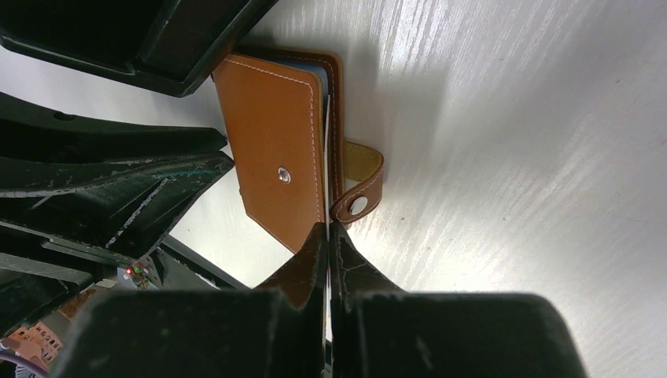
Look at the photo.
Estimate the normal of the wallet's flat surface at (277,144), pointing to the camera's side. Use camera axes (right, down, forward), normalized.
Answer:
[-0.68, 0.43, -0.59]
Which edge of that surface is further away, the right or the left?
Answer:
The left edge.
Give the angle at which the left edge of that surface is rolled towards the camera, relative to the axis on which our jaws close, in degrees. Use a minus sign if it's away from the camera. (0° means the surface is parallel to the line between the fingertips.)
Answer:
-43
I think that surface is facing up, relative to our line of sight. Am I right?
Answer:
No.
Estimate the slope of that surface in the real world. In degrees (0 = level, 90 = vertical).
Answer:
12 degrees.
